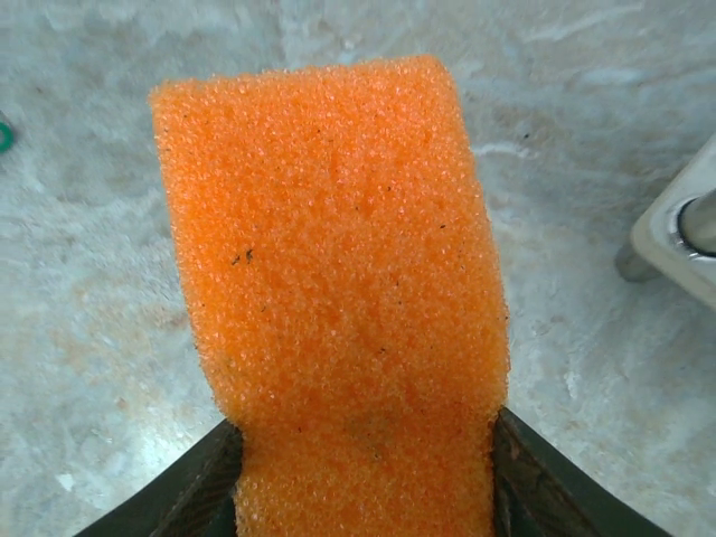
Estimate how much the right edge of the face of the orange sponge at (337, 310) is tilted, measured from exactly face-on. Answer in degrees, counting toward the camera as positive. 4
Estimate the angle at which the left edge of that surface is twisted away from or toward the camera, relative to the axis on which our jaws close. 0°
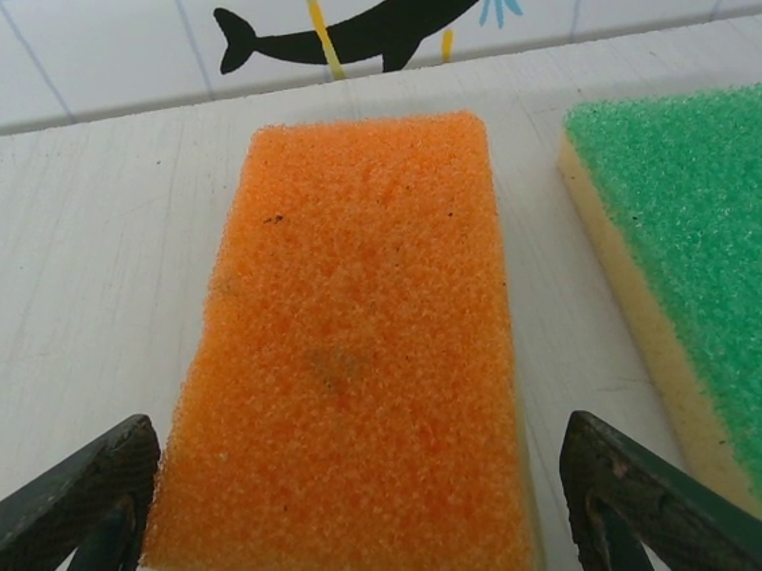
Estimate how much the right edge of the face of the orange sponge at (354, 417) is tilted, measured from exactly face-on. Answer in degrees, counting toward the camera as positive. 5
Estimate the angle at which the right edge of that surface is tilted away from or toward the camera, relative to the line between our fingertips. Toward by 4°
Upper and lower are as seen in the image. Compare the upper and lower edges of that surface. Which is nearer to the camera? Lower
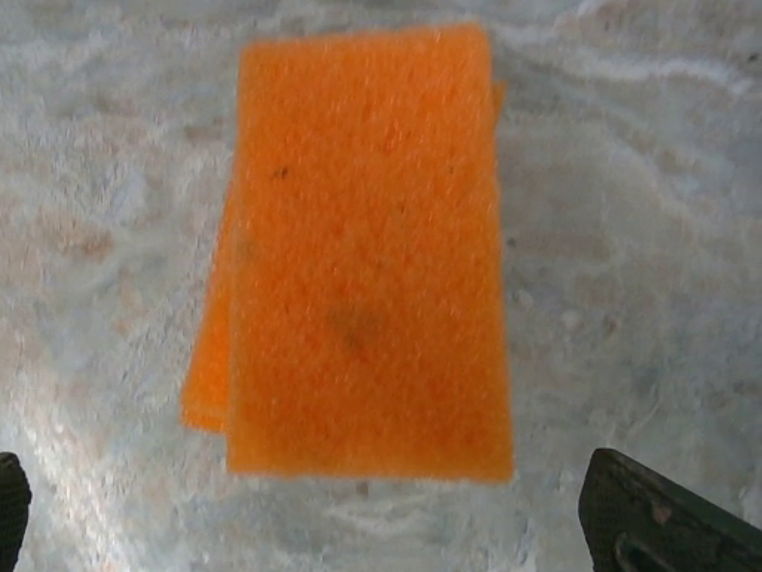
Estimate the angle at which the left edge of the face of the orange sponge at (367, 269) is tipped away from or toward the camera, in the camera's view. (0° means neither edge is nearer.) Away by 5°
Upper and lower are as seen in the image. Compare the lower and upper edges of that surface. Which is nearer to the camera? Lower
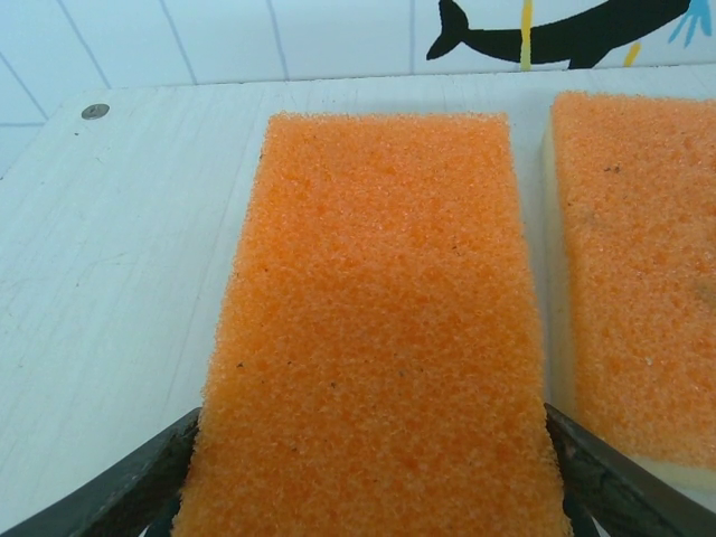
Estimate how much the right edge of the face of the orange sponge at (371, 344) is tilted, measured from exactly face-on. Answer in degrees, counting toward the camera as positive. 1
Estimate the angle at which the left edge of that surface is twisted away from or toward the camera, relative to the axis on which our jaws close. Away by 1°
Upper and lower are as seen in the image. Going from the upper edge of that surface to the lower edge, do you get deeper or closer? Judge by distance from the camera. Closer
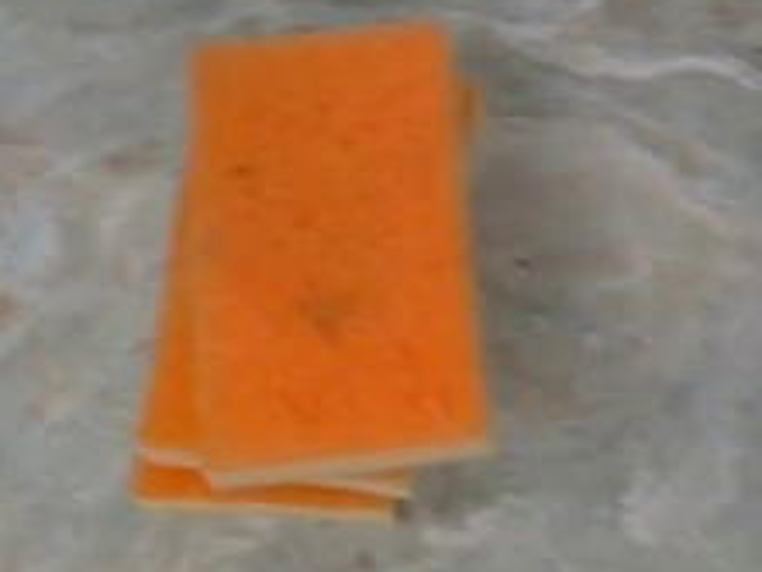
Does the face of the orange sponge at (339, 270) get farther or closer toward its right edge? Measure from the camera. Closer
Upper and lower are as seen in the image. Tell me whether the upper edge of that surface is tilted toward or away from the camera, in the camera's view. Away
